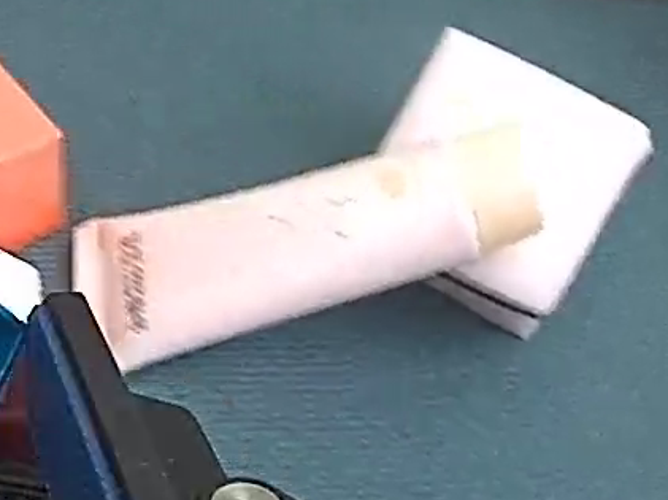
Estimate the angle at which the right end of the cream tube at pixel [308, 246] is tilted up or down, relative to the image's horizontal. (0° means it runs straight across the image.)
16° up

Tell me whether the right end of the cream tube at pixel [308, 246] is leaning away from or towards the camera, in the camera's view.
towards the camera

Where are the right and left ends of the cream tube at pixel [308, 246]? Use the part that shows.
[532, 174] and [78, 306]

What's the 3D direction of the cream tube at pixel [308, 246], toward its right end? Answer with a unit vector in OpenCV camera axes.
x=0.96, y=-0.25, z=-0.16

